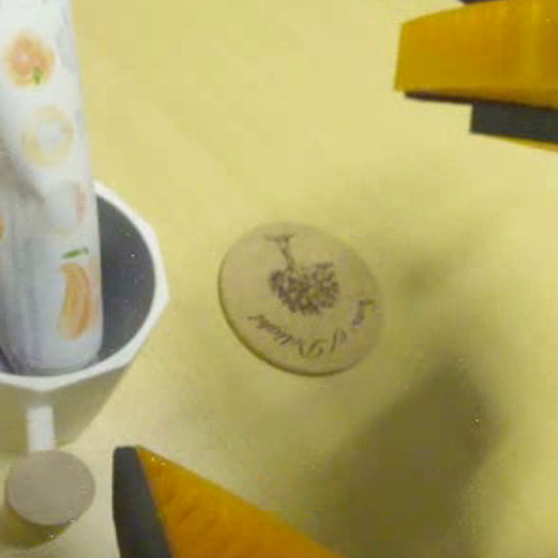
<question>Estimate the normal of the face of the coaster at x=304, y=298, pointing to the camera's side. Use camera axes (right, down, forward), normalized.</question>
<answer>(0.39, -0.50, -0.77)</answer>
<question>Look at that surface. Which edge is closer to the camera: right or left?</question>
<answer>The left edge.</answer>
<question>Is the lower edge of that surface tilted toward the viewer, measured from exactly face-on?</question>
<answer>Yes.</answer>
